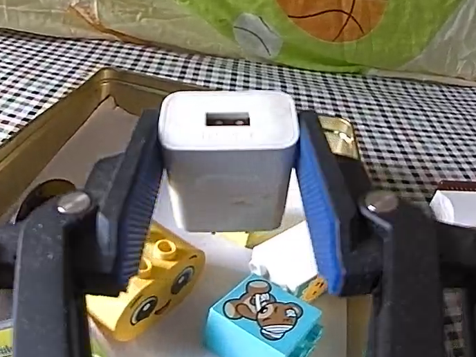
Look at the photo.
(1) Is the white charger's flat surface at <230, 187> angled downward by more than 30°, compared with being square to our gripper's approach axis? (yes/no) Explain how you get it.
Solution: Normal (right, down, forward): x=0.04, y=0.83, z=-0.56
Fingers: x=-0.03, y=-0.61, z=0.79
Result: No
